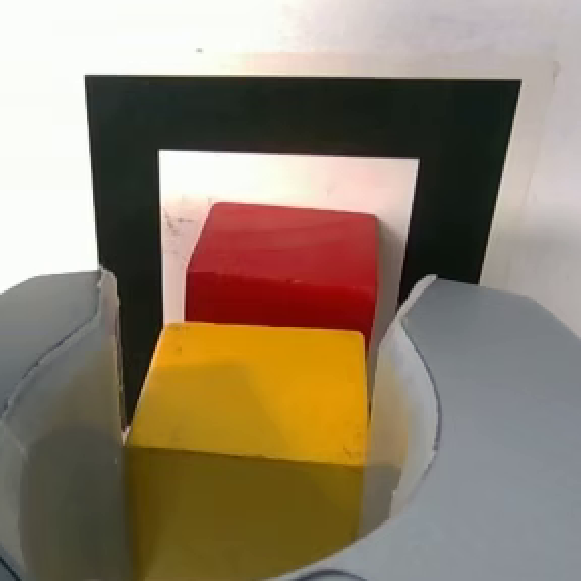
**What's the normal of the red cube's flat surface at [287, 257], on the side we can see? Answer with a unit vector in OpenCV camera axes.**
(0.08, -0.88, -0.48)

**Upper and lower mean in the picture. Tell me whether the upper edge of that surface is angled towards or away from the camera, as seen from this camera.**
away from the camera

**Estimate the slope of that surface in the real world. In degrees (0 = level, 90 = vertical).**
90 degrees

